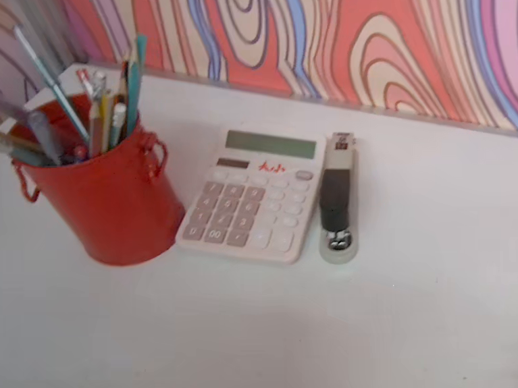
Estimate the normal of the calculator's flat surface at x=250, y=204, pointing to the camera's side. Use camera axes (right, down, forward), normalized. (-0.23, -0.61, -0.76)
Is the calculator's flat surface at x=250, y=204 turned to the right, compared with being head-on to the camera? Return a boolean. false
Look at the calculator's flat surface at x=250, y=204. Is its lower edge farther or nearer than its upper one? nearer
